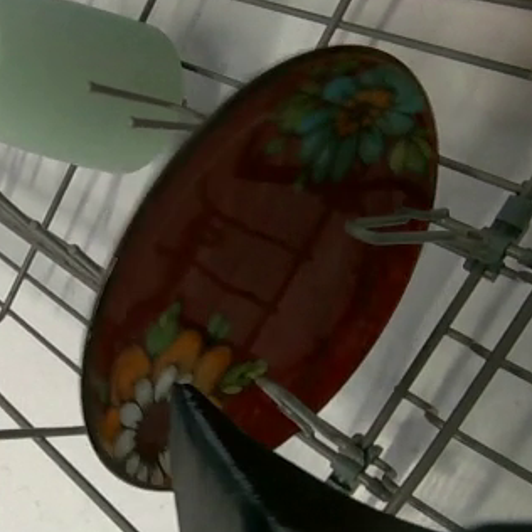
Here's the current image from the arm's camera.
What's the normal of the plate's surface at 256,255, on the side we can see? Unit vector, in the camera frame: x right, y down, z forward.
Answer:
(0.62, 0.40, -0.67)
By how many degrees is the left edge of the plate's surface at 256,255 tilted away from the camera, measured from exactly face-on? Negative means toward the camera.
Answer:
-42
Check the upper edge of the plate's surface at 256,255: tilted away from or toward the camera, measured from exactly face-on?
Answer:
Toward
